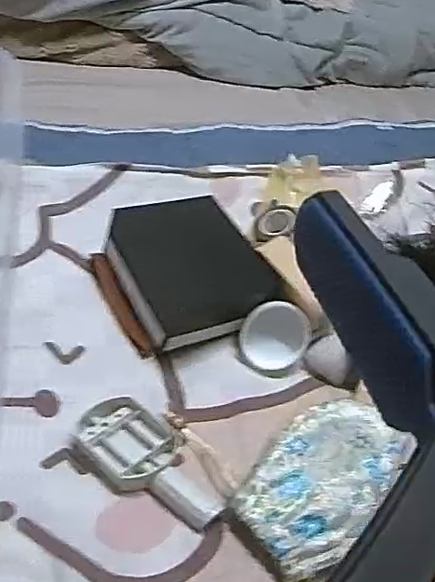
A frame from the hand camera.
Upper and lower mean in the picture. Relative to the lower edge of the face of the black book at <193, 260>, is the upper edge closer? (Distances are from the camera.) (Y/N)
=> N
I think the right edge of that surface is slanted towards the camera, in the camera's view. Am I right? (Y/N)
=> N
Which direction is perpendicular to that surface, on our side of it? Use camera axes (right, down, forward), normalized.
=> [0.27, -0.66, -0.70]
